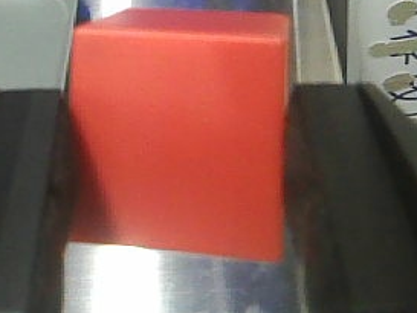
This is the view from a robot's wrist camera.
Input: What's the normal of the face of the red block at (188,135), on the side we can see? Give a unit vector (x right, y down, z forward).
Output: [-0.11, 0.35, -0.93]
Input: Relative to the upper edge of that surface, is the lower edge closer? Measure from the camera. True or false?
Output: false
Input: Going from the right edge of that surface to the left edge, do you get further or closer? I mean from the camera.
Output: further
